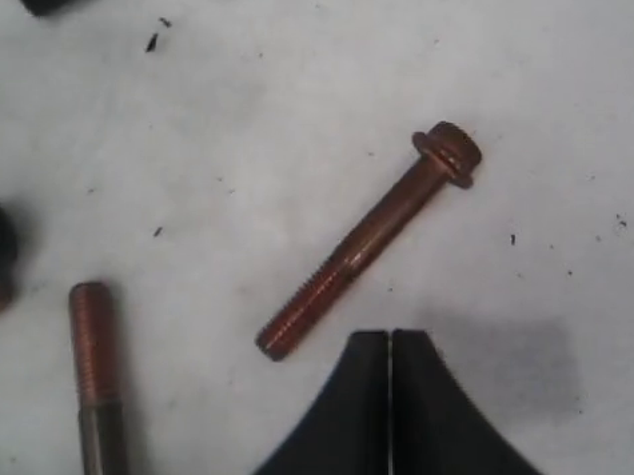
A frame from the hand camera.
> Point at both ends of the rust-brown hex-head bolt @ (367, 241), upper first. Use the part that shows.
(466, 133) and (264, 352)
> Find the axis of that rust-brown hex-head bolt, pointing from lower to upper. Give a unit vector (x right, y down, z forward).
(0.68, -0.73, 0.10)
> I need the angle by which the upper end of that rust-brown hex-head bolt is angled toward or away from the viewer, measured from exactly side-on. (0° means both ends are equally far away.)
9° away.
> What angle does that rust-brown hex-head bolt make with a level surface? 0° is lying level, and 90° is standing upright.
0°.
